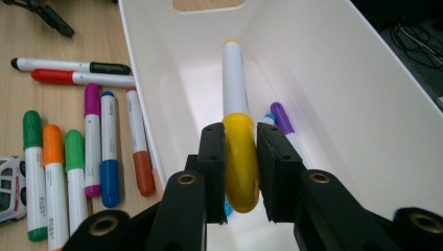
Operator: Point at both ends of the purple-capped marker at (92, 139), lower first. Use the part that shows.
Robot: (93, 196) and (92, 83)
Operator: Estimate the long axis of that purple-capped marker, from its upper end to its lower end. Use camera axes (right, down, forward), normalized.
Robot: (0.23, 0.89, -0.39)
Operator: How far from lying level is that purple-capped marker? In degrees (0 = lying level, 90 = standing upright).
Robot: 1°.
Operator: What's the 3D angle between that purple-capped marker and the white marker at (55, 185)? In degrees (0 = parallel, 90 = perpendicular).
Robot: 6°.
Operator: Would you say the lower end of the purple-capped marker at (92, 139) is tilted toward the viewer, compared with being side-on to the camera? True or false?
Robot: True.
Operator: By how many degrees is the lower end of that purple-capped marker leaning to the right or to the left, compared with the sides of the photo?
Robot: 0°.
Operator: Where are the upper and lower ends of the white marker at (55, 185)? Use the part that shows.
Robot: (52, 124) and (58, 250)
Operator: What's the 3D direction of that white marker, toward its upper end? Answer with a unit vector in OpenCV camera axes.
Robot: (-0.34, -0.86, 0.39)
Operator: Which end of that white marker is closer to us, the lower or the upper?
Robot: The lower end.
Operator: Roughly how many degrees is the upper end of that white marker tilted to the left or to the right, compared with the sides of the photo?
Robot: To the left by 3°.
